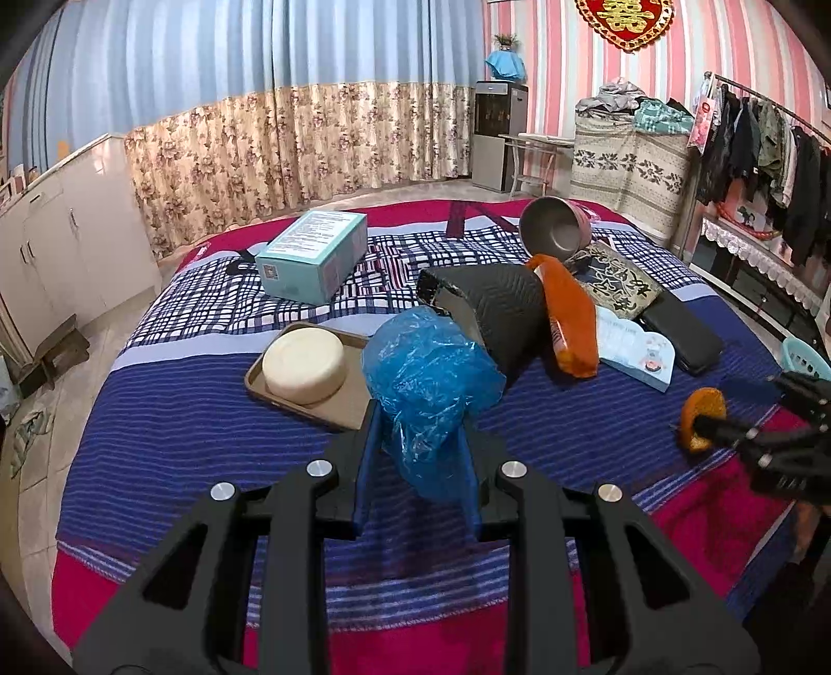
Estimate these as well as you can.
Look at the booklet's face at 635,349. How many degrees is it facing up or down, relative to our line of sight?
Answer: 41° up.
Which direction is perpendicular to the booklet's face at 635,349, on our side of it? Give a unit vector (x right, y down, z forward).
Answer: (-0.21, -0.65, -0.73)
